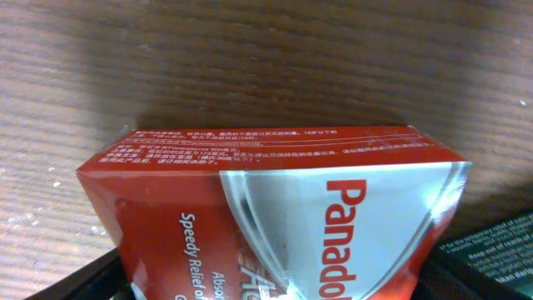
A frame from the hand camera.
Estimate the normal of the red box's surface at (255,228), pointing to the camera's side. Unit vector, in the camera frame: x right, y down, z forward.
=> x=-0.01, y=0.34, z=-0.94
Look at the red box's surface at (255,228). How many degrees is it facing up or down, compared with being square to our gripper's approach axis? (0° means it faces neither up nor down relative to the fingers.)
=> 6 degrees up
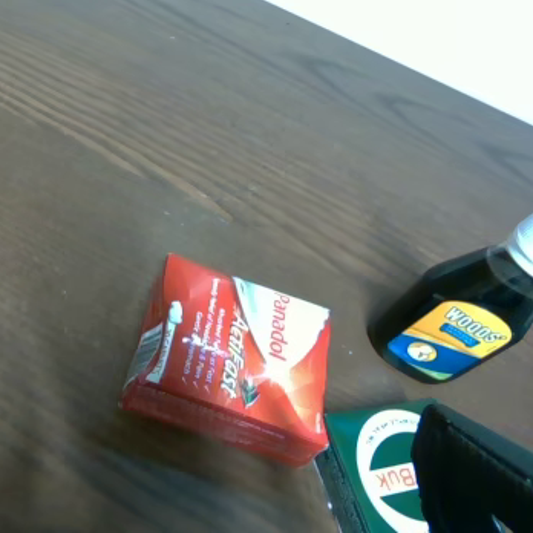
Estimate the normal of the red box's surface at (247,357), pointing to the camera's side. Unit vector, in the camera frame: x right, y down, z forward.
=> x=0.48, y=-0.54, z=-0.70
